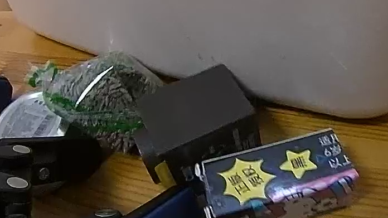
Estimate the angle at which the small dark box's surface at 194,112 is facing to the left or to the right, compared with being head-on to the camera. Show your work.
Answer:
Normal (right, down, forward): (-0.22, -0.65, -0.72)
Result: Left by 16°.
